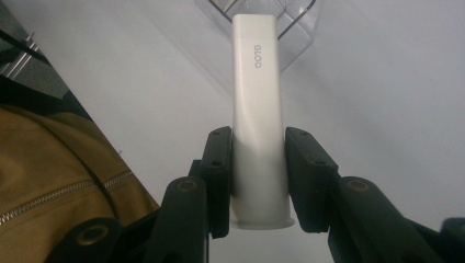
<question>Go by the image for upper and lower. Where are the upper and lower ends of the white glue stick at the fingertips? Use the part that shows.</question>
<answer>column 255, row 13 and column 262, row 229</answer>
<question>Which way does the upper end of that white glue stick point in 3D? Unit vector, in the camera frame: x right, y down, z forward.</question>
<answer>[0.00, -0.98, 0.22]</answer>
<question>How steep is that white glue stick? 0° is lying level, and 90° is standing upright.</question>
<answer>12 degrees</answer>
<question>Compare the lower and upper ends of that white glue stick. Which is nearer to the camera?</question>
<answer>The lower end</answer>
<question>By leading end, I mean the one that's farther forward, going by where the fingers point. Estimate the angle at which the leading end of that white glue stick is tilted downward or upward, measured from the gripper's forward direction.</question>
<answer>59 degrees upward</answer>
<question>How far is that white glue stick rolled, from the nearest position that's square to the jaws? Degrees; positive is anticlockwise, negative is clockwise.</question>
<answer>1</answer>
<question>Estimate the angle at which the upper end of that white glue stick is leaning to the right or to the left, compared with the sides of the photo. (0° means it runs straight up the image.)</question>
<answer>2 degrees to the left</answer>
